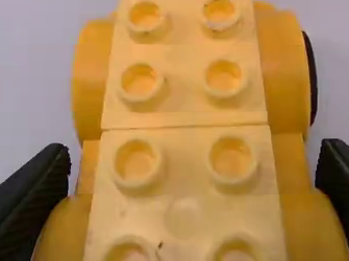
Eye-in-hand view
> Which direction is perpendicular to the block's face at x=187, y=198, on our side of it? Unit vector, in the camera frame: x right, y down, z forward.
(-0.09, -0.37, -0.92)
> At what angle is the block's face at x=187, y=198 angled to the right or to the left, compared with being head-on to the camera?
Left by 4°.
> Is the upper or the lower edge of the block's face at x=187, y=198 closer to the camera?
Lower.
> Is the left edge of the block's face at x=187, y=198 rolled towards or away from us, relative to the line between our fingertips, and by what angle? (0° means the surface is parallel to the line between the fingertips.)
Away by 2°.
